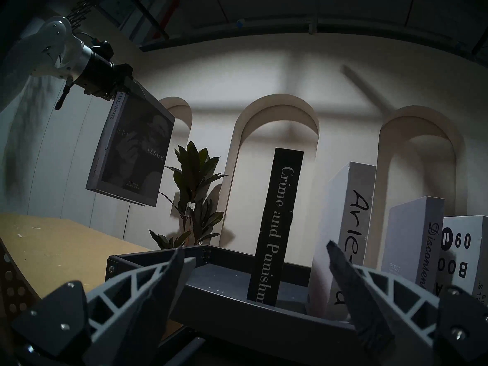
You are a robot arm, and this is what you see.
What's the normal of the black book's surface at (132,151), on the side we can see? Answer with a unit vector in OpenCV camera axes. [0.94, 0.02, -0.35]
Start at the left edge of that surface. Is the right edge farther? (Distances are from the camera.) Yes.
